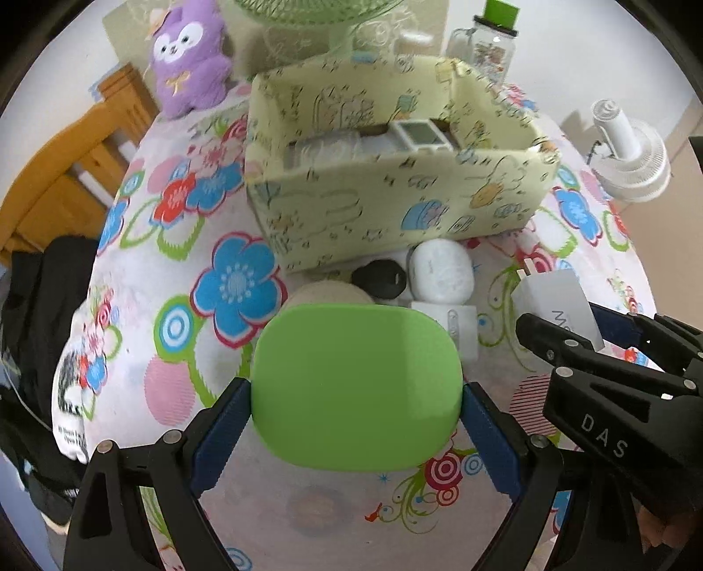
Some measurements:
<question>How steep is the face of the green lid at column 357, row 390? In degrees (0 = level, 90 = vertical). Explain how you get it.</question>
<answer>Normal (right, down, forward): x=-0.03, y=-0.35, z=-0.94
Up: x=-0.02, y=-0.37, z=-0.93
Result: 2 deg</answer>
